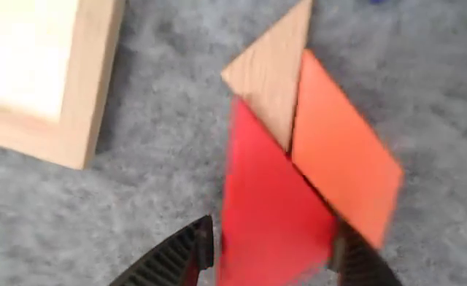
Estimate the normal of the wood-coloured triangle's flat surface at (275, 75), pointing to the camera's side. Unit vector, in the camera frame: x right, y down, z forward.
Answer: [-0.06, 0.34, -0.94]
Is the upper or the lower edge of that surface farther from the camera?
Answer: Lower
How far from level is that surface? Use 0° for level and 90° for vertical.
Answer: 3 degrees
